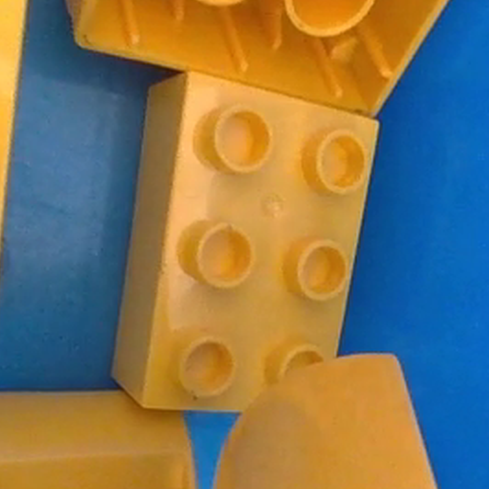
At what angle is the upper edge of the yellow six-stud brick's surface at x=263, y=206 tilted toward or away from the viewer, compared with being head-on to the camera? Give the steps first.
Normal (right, down, forward): x=0.37, y=0.10, z=-0.92
Result: 3 deg toward
